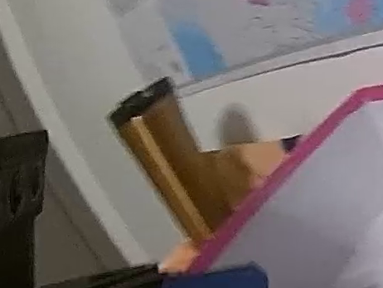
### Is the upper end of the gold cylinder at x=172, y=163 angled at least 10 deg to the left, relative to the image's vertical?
yes

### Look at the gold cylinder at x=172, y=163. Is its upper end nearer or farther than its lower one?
nearer

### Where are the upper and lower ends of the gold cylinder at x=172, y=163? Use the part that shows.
x=134, y=92 and x=215, y=231

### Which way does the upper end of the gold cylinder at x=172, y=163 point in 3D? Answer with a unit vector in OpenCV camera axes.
[-0.50, -0.82, -0.29]

